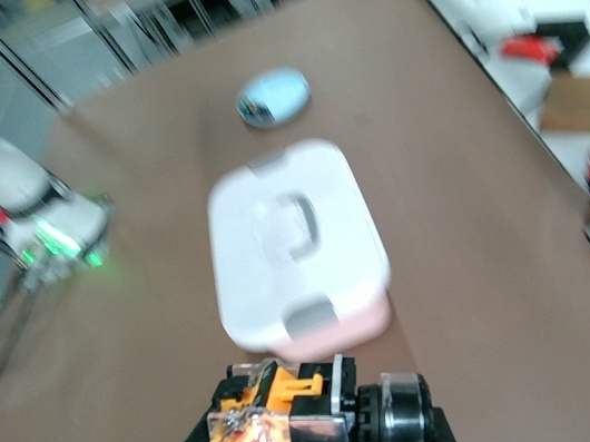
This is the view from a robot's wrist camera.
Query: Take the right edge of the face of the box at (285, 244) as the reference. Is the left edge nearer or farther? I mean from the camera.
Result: farther
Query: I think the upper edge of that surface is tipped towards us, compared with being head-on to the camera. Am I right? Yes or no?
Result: no
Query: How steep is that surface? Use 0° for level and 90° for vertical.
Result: 1 deg
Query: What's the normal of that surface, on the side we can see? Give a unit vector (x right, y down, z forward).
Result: (-0.38, -0.60, -0.71)
